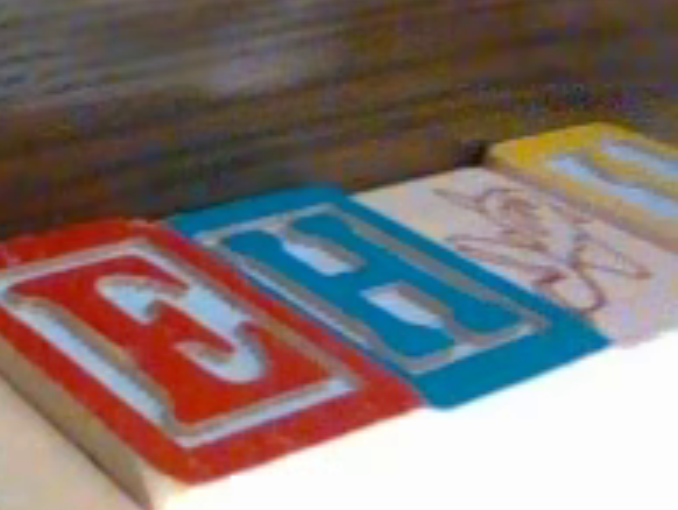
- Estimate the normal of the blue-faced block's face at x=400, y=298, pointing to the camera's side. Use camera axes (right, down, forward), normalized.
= [0.34, -0.85, -0.40]
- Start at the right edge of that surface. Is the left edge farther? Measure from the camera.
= No
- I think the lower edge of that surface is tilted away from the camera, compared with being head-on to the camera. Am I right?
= No
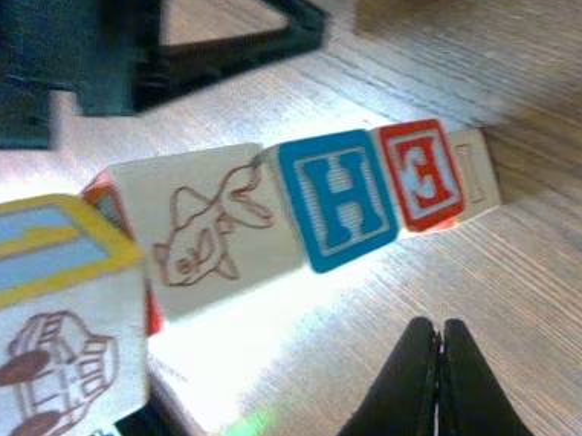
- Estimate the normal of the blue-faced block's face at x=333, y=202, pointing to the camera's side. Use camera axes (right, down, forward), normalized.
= [0.48, -0.24, -0.84]
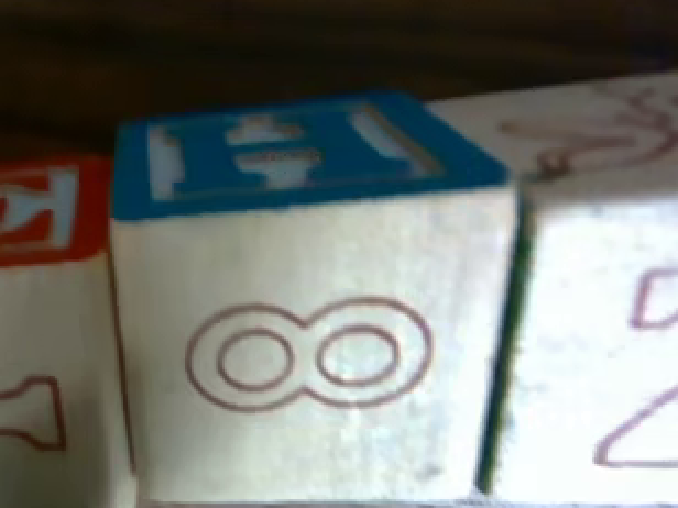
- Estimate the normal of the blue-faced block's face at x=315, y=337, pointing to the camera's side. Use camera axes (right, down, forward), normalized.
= [0.27, 0.43, -0.86]
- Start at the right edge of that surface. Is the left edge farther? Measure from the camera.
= No
